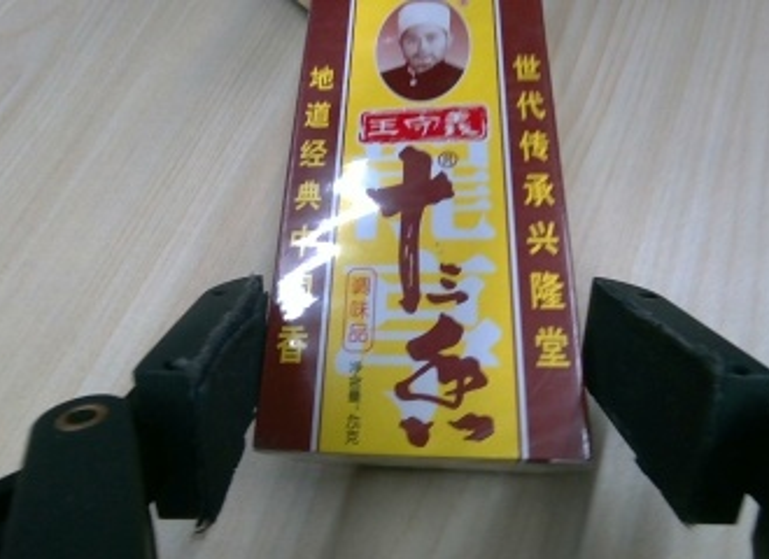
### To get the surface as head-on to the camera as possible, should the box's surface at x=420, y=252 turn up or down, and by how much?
Turn it down by 24 degrees.

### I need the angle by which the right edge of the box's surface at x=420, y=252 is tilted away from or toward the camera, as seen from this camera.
Toward the camera by 3 degrees.

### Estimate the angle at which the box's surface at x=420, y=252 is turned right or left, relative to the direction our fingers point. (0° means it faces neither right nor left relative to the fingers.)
Left by 9 degrees.

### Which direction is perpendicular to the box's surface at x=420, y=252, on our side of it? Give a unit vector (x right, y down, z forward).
x=-0.12, y=-0.36, z=-0.92

